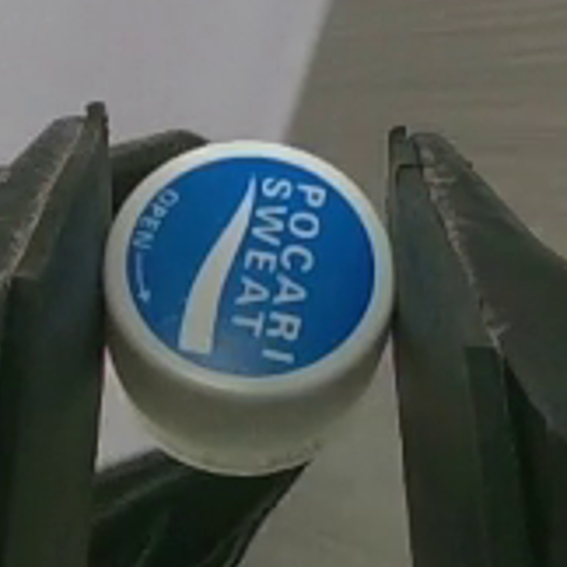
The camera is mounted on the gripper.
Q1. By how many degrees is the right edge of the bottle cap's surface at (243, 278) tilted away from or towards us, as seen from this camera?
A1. 9° away.

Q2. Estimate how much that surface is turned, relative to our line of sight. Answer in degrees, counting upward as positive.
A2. 28

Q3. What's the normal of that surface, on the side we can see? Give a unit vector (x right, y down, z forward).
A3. [0.16, -0.47, -0.87]

